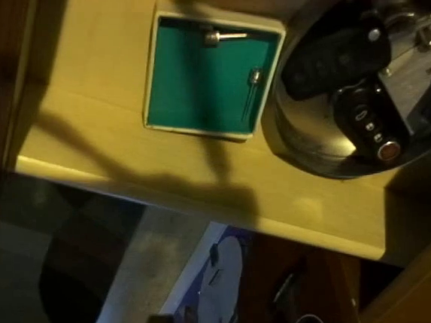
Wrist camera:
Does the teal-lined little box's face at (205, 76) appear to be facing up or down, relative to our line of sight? Down.
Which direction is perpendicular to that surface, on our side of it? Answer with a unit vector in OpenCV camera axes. x=0.07, y=0.55, z=-0.83
